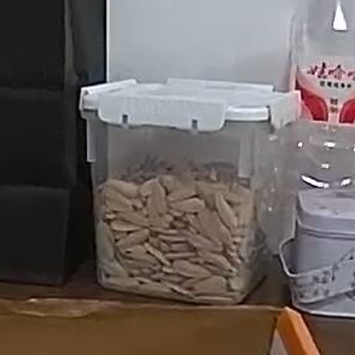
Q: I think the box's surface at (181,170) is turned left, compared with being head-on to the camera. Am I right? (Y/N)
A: Y
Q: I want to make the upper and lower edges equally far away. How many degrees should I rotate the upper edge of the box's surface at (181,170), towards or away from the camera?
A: Turn it 8 degrees away from the camera.
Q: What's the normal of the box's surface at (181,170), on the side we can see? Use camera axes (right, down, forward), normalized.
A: x=-0.24, y=0.15, z=-0.96
